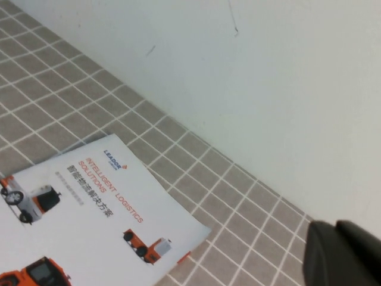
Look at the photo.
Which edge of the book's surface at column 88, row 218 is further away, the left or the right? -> Right
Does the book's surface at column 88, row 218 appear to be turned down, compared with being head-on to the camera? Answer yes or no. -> No
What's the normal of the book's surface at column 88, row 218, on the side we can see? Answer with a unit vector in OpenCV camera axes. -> [0.38, -0.66, -0.65]
